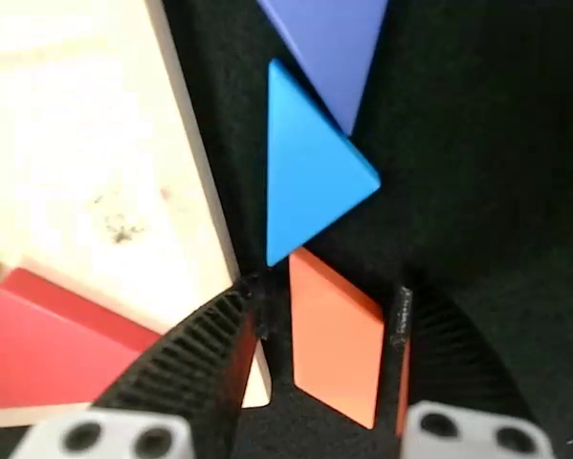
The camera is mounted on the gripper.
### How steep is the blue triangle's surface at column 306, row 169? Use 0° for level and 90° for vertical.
5 degrees.

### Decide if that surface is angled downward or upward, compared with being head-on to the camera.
Downward.

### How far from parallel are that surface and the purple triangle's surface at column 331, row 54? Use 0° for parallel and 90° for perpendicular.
5 degrees.

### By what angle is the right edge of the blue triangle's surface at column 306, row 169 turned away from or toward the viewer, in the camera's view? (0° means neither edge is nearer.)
Toward the viewer by 5 degrees.

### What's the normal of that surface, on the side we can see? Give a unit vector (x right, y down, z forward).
[-0.12, 0.54, -0.83]

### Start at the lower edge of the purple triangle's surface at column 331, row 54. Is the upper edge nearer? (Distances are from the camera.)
Yes.

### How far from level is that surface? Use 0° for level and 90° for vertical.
2 degrees.

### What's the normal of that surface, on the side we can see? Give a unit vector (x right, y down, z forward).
[-0.03, 0.55, -0.83]

